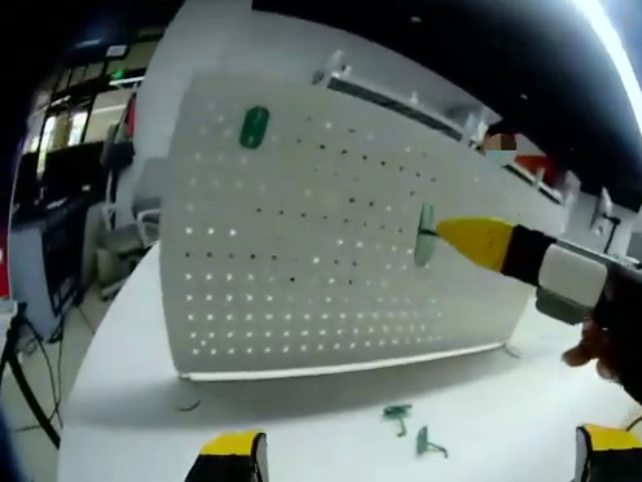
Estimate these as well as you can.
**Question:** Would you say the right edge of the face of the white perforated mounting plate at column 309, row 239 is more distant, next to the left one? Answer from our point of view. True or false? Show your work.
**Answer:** Normal (right, down, forward): x=0.25, y=0.30, z=-0.92
Result: true

